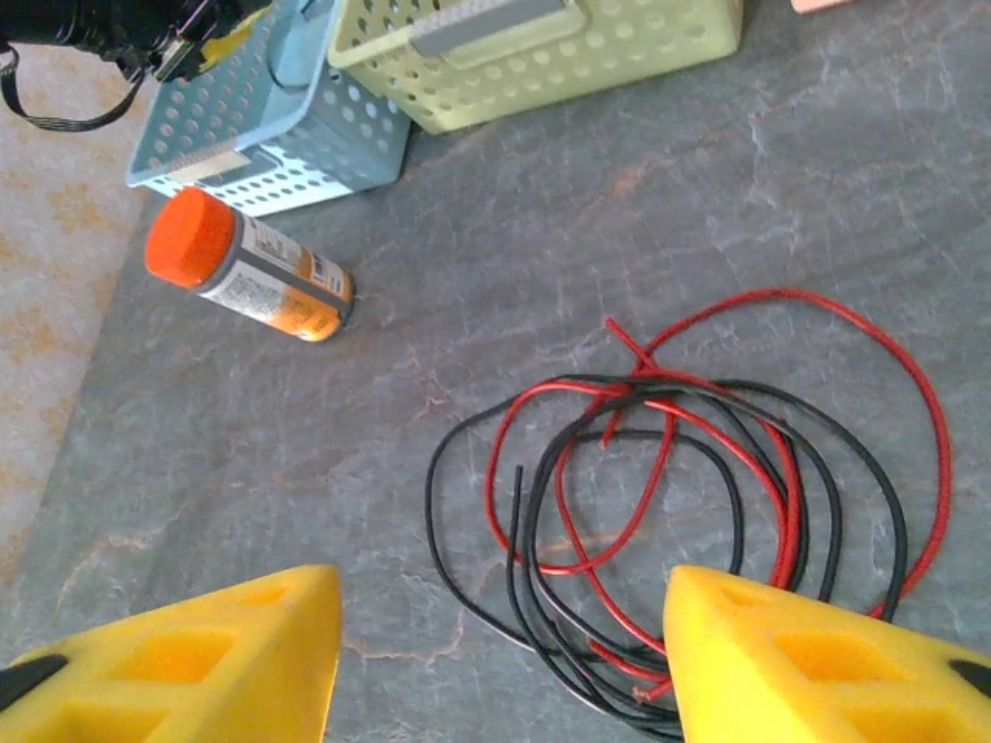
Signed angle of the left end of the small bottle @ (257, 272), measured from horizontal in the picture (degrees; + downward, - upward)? -27
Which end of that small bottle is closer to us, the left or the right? Left.
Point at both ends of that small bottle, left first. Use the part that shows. (156, 220) and (346, 318)
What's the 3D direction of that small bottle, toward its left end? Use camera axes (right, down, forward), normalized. (-0.57, -0.32, -0.76)
